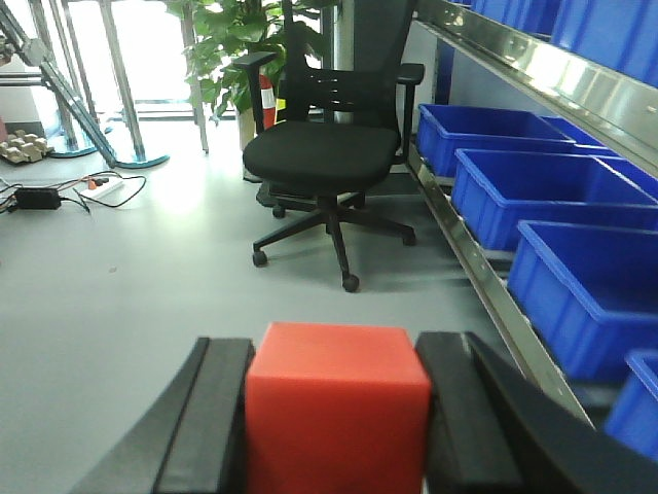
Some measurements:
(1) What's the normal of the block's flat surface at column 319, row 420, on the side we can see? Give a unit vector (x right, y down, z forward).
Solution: (0.02, 0.30, -0.95)
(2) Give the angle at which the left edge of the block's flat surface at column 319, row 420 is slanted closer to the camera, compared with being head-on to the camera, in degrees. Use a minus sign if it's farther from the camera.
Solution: 0
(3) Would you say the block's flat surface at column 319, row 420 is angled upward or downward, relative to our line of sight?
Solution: down
